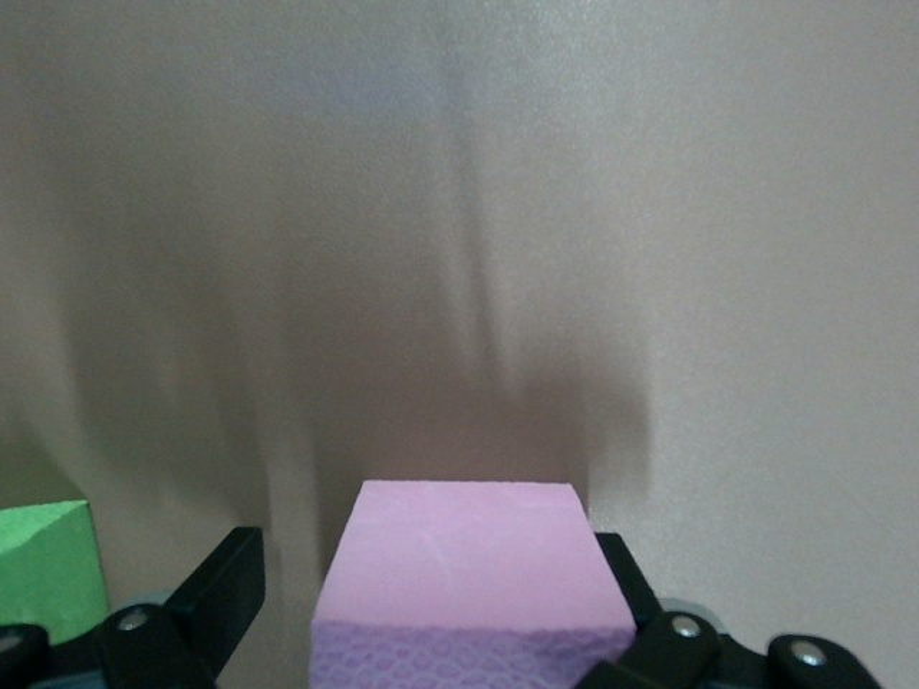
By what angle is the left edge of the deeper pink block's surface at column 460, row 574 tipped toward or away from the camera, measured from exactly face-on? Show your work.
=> Normal (right, down, forward): (0.02, -0.98, -0.20)
Result: 2° toward the camera
